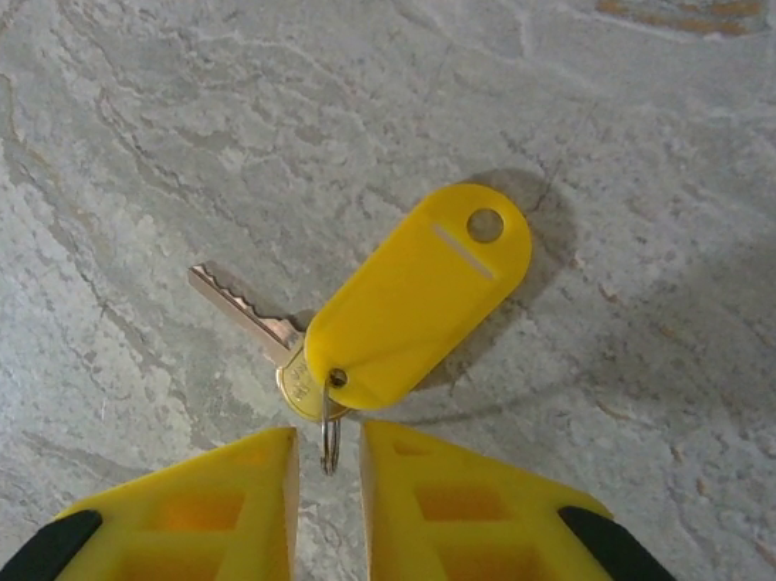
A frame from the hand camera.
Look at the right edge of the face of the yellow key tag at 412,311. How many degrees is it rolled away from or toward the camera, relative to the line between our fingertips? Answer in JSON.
{"direction": "toward", "degrees": 10}
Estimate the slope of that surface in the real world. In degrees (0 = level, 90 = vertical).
5 degrees
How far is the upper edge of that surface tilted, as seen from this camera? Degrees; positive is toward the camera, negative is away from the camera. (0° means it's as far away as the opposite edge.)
12
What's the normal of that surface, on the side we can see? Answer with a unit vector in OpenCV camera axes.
(-0.06, 0.18, -0.98)
